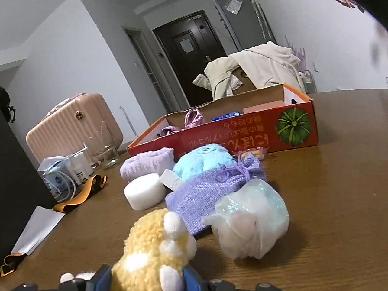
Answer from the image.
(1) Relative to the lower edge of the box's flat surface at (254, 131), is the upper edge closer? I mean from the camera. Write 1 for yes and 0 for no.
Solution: 1
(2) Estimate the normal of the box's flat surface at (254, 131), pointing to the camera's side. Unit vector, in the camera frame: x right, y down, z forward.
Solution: [-0.18, 0.40, -0.90]
